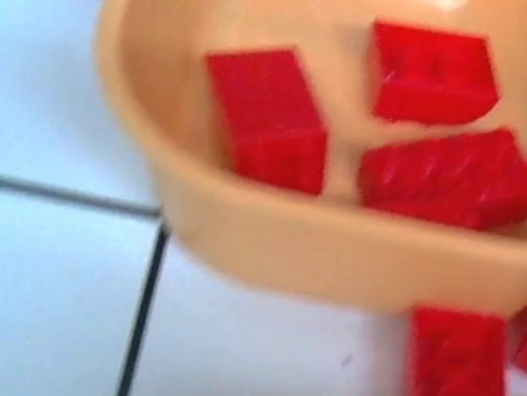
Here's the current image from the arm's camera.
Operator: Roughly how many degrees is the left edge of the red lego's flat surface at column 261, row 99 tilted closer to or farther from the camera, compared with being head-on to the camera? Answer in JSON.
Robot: {"direction": "closer", "degrees": 2}
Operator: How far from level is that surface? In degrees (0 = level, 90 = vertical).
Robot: 2°.
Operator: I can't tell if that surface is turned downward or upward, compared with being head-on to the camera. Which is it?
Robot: Up.
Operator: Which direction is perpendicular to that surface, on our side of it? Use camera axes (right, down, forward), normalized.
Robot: (0.01, -0.62, -0.79)
